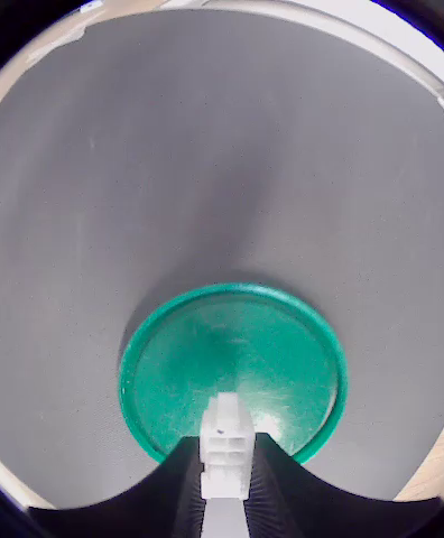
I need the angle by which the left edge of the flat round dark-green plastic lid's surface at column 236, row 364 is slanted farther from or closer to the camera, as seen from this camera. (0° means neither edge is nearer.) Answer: closer to the camera by 3°
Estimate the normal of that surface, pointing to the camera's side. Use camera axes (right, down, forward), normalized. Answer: (0.00, -0.06, -1.00)
